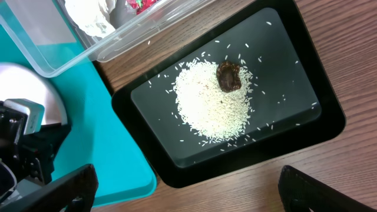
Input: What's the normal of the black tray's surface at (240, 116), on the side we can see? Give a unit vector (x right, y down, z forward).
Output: x=-0.23, y=0.35, z=-0.91
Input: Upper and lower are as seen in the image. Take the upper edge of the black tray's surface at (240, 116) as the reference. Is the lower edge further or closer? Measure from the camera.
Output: further
